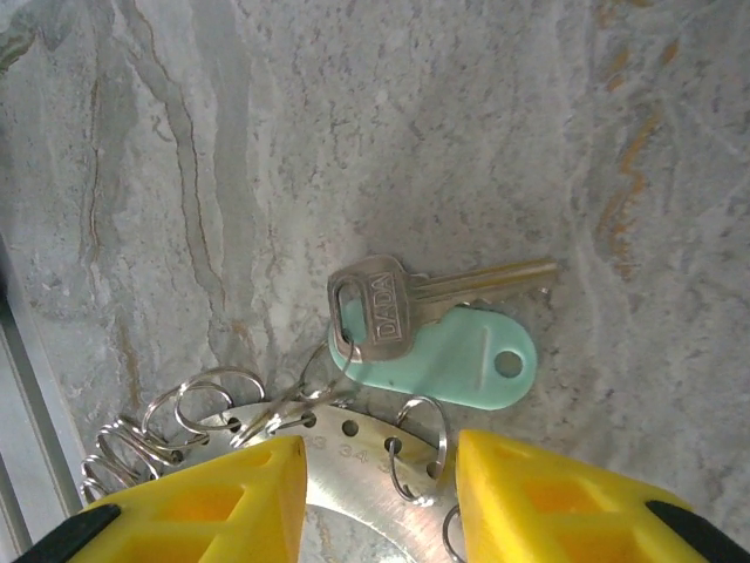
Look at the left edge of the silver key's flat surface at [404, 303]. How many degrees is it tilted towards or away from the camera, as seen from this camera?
15° away from the camera.

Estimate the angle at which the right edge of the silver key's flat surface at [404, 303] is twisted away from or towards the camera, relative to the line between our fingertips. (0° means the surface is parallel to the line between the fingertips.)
18° towards the camera.

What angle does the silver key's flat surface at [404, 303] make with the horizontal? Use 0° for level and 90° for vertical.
0°.

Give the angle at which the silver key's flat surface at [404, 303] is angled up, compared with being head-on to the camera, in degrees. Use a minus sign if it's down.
-6

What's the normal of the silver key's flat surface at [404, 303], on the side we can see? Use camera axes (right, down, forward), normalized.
[-0.32, 0.06, -0.94]

